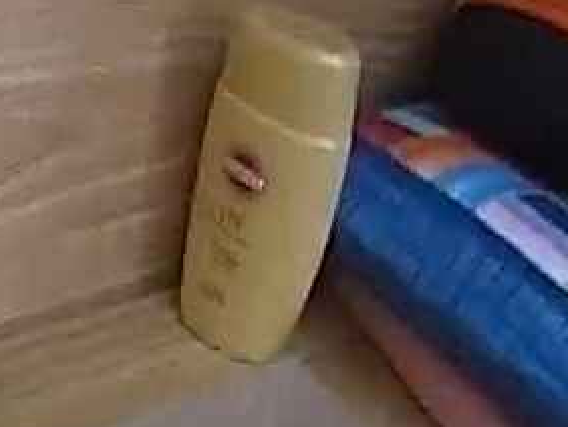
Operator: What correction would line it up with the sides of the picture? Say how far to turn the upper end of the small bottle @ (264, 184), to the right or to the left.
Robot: Turn it 12 degrees to the left
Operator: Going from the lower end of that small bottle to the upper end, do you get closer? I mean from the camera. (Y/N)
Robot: Y
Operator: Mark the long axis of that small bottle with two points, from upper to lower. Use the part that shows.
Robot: (298, 15) and (225, 353)
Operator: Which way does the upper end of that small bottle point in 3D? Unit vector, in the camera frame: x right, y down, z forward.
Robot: (0.22, -0.87, -0.43)
